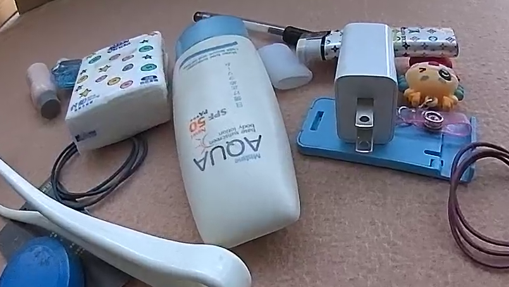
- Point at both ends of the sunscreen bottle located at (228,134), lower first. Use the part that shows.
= (251,242) and (210,27)
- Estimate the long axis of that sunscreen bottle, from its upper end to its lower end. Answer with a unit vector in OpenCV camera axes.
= x=0.19, y=0.74, z=-0.65
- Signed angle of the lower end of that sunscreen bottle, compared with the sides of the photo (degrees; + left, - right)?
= -11
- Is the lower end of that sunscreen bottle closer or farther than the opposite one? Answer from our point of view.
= Closer.
